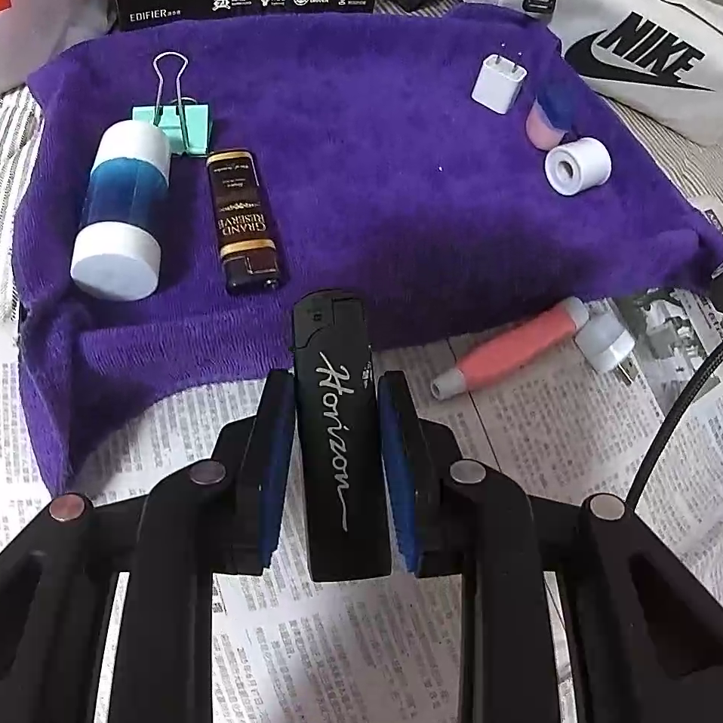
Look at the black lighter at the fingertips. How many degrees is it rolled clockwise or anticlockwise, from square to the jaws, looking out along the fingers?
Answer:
Anticlockwise by 5 degrees
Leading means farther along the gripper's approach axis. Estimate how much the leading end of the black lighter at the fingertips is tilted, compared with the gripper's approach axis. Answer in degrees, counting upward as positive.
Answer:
47
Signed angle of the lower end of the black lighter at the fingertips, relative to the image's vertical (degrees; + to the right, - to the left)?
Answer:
4
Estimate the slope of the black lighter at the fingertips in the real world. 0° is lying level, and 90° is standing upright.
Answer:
5 degrees
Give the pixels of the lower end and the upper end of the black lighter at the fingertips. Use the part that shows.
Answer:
<350, 581> and <331, 289>
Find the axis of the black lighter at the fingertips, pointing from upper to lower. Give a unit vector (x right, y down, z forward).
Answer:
x=0.08, y=0.96, z=-0.28
